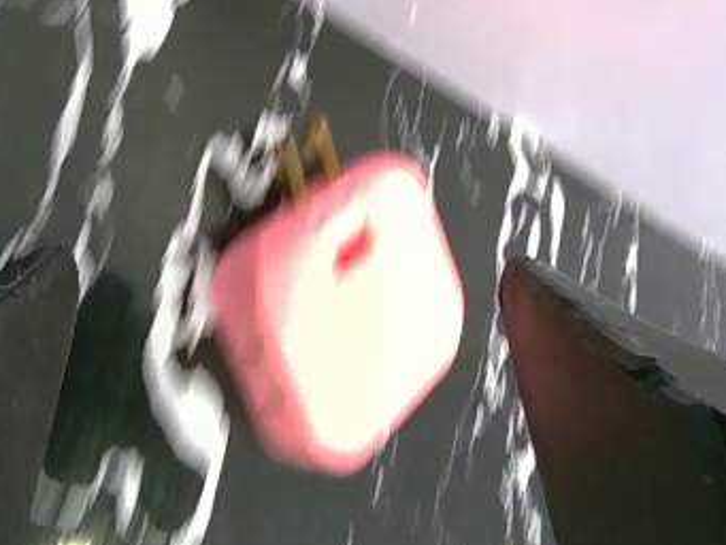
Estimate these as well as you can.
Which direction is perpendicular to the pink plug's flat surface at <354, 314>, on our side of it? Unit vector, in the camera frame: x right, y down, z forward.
x=0.73, y=-0.07, z=-0.68
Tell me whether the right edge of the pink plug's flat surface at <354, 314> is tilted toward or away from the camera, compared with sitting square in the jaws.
Away from the camera
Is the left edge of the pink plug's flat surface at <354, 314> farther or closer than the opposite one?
Closer
